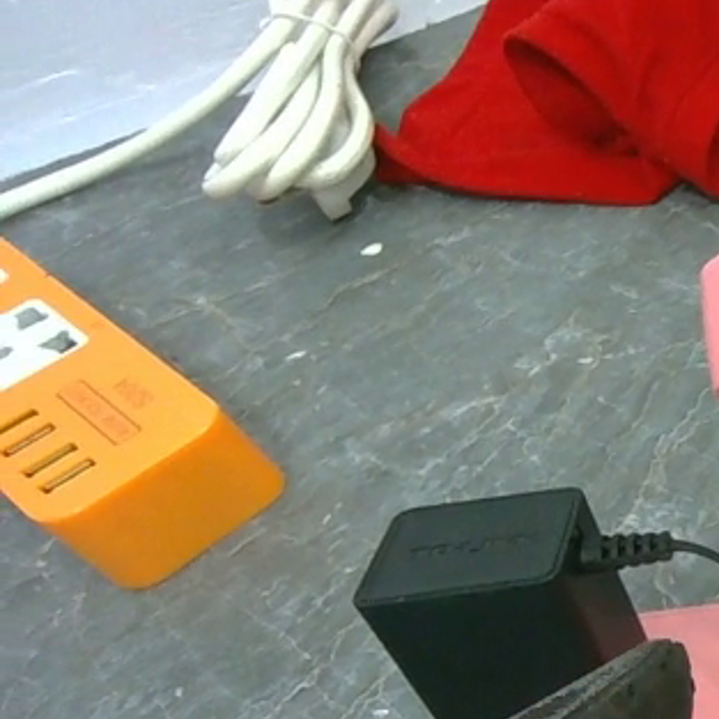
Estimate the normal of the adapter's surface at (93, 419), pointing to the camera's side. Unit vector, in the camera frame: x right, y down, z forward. x=-0.43, y=-0.69, z=-0.58
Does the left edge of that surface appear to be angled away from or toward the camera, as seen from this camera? away from the camera
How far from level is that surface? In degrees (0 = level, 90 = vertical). 1°
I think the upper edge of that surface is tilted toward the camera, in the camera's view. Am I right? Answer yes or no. no
